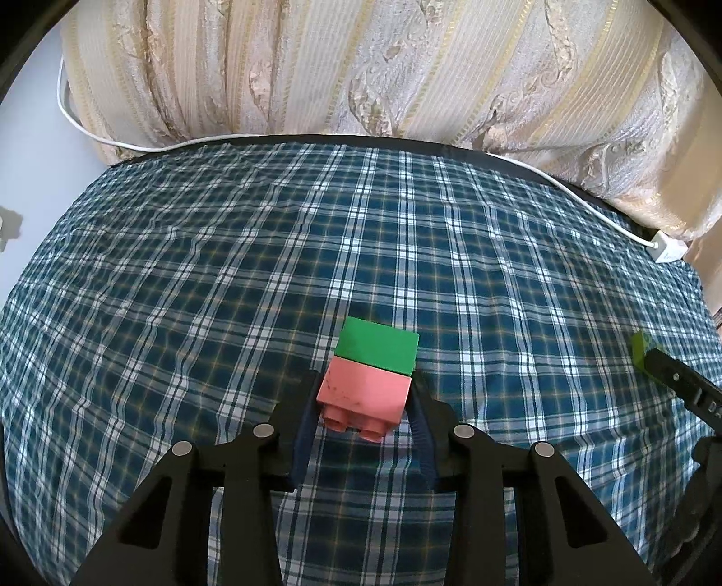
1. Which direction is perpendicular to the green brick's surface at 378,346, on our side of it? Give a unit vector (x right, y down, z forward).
[0.00, -0.60, -0.80]
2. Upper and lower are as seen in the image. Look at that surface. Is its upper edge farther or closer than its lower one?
farther
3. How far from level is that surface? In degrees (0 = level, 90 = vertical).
3°
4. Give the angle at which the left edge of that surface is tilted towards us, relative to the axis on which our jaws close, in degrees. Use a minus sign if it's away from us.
-1
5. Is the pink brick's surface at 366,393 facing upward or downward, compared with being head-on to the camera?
up
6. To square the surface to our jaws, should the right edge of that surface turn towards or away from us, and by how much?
turn it 1° towards us
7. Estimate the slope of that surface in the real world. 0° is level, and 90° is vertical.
2°
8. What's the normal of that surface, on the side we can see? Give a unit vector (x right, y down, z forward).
[0.03, -0.61, -0.79]
